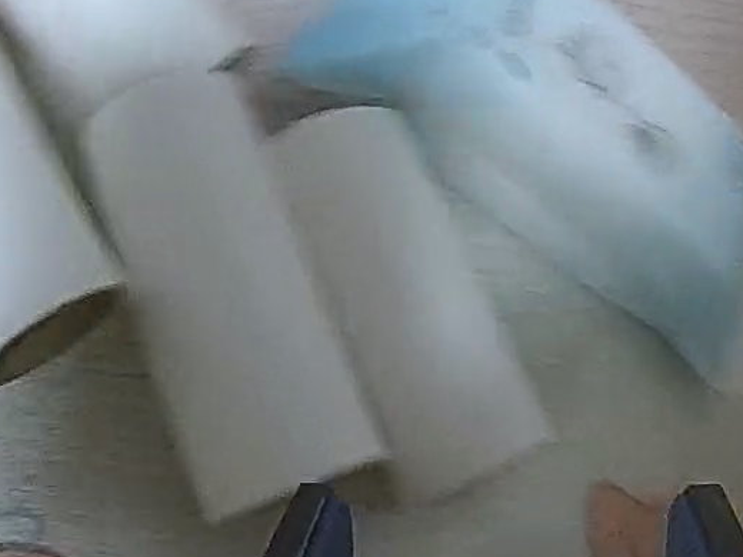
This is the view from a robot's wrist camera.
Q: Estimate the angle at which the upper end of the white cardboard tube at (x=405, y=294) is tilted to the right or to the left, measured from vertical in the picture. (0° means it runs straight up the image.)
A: Left by 23°
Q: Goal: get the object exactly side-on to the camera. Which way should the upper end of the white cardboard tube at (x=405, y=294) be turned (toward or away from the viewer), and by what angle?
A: Turn it toward the viewer by 13°
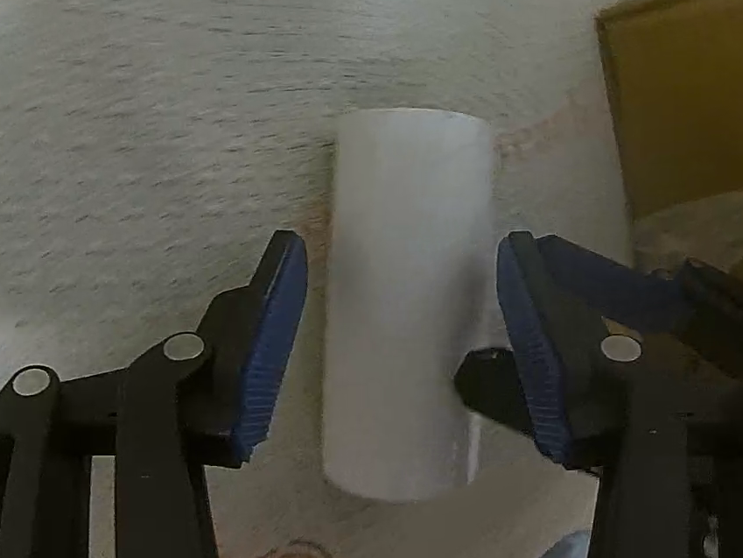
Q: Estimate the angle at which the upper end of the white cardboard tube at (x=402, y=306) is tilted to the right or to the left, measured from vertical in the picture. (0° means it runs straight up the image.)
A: Right by 5°
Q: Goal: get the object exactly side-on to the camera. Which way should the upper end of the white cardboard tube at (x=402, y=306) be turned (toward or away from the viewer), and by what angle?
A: Turn it away from the viewer by 10°
